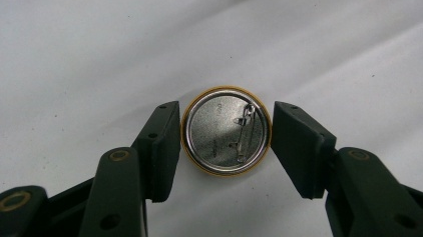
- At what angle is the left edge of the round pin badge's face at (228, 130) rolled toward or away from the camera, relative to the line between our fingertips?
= Toward by 1°
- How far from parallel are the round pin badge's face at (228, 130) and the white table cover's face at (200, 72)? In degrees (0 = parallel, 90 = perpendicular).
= 5°
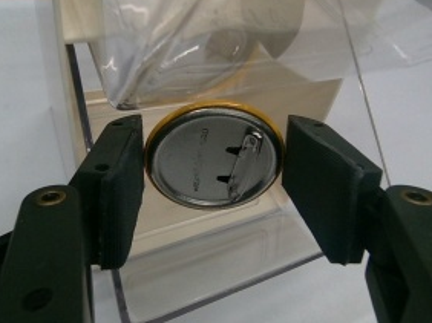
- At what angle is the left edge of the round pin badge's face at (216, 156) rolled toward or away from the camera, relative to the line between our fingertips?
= Toward by 2°
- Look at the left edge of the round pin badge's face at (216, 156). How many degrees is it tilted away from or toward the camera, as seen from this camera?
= Toward by 6°
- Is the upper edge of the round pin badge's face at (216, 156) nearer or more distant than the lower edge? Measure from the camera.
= Nearer
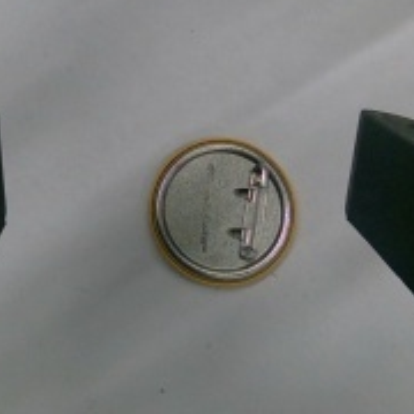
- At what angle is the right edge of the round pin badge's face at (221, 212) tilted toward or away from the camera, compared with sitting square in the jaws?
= 0°
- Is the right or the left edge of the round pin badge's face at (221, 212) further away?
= Right
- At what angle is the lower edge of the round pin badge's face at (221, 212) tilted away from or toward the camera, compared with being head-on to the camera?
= Toward by 5°
